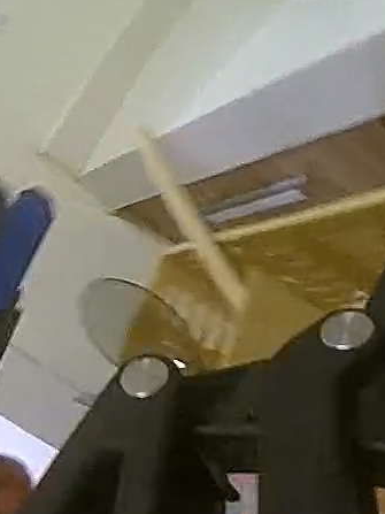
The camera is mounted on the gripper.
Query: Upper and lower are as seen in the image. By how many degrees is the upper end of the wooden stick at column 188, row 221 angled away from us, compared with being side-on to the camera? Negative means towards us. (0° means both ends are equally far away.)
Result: -7
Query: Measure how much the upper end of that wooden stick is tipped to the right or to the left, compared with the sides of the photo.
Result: 32 degrees left
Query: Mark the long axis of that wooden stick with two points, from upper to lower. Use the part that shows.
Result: column 136, row 130 and column 246, row 308
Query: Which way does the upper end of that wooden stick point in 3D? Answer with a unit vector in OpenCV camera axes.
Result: x=-0.55, y=-0.82, z=-0.17
